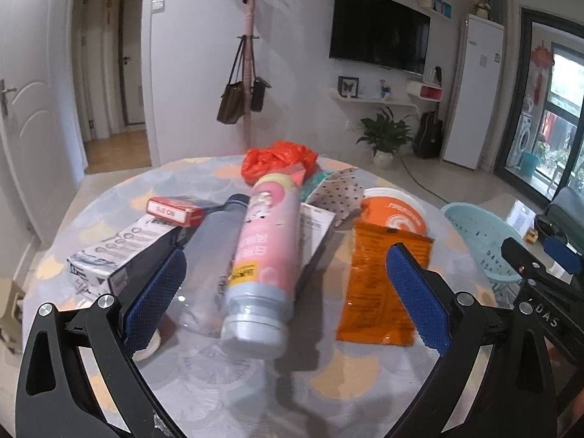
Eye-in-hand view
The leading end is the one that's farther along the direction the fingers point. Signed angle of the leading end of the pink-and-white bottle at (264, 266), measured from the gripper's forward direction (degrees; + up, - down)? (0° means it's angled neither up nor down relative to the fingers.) 20
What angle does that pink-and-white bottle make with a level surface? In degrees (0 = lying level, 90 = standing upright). 5°
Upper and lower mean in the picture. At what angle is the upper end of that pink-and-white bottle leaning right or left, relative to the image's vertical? 10° right
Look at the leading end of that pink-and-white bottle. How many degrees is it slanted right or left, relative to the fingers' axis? 6° right
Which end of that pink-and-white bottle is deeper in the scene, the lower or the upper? Upper
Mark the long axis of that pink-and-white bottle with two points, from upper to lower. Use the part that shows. (281, 173) and (248, 357)
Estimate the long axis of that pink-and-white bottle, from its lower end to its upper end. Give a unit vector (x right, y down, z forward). x=0.07, y=-0.70, z=0.71
